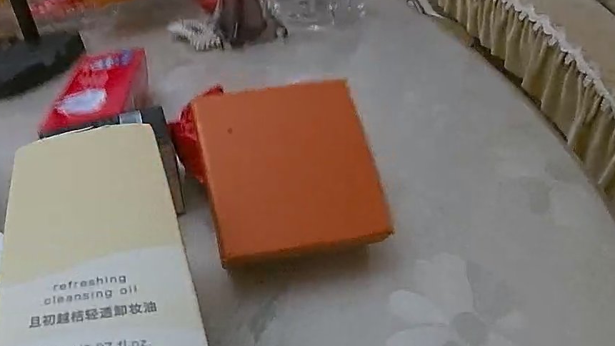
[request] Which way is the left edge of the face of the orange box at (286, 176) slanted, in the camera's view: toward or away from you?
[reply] Toward.
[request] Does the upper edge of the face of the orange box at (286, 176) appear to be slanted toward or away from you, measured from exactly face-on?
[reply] Away.
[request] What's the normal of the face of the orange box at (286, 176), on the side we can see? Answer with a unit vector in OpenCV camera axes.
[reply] (0.25, -0.40, -0.88)
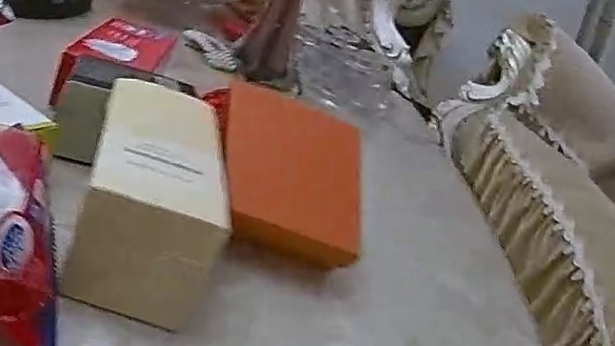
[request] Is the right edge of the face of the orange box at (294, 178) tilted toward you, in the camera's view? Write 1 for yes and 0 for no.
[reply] 0
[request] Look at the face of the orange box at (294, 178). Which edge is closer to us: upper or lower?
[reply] Lower.
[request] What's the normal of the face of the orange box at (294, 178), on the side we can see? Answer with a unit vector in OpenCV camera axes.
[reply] (0.51, -0.48, -0.72)
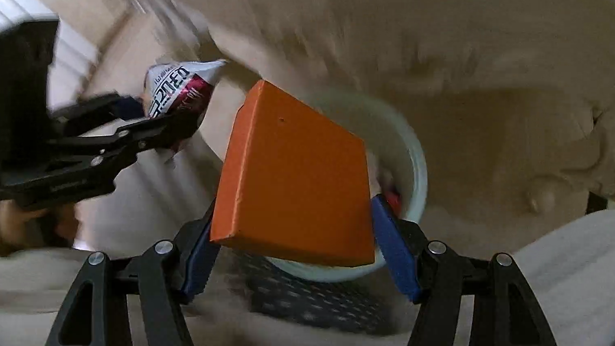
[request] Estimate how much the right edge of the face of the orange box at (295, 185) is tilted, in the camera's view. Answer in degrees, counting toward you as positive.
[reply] -39
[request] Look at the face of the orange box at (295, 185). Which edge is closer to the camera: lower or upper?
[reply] Lower.
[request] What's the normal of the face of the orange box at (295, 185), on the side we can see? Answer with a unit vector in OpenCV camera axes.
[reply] (0.65, -0.25, -0.71)
